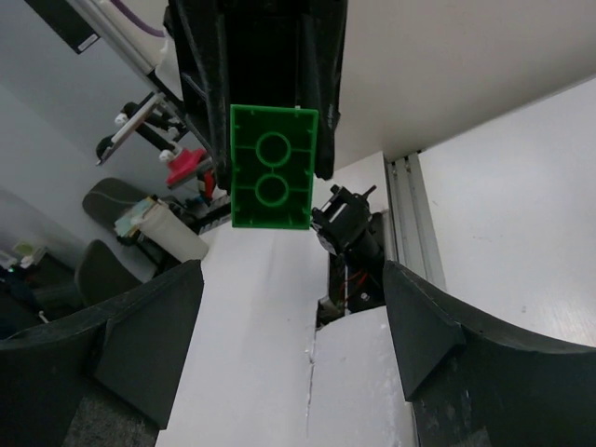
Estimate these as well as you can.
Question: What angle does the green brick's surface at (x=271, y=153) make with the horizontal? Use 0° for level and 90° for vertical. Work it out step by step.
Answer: Normal (right, down, forward): (0.02, 0.38, -0.93)
Up: (-0.56, -0.63, -0.54)
Result: 76 deg

